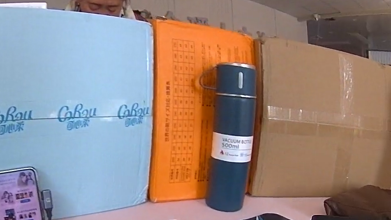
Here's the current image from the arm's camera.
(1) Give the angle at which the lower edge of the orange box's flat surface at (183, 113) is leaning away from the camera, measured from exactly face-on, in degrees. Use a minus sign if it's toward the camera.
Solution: -1
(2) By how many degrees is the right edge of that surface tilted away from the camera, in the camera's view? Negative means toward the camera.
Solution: 24
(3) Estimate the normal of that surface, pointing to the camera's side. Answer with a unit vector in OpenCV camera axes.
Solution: x=0.45, y=-0.02, z=-0.89
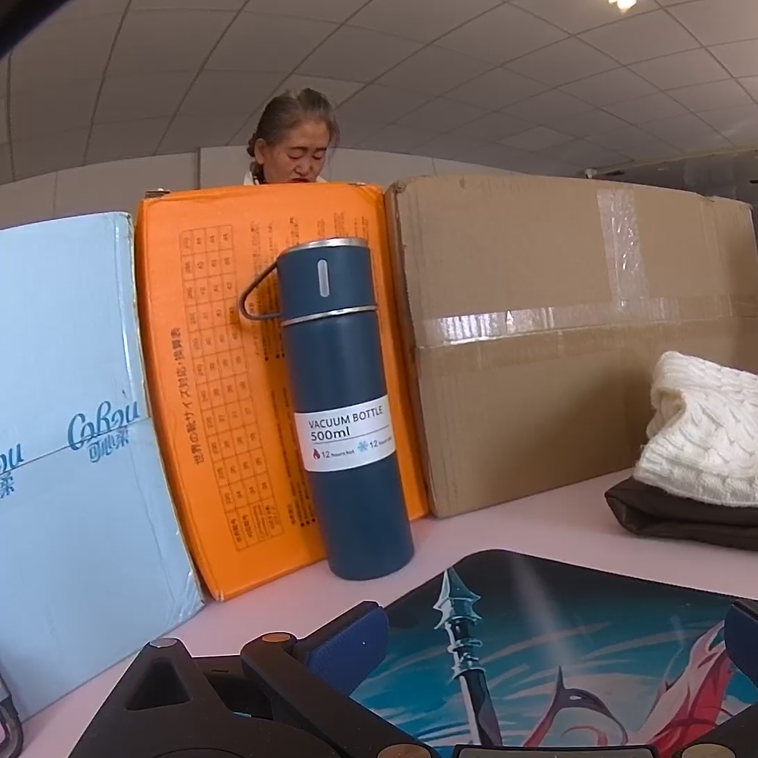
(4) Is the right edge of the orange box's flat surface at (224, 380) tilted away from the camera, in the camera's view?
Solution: yep
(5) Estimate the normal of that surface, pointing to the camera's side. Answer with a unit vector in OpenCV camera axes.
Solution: x=0.48, y=-0.04, z=-0.88
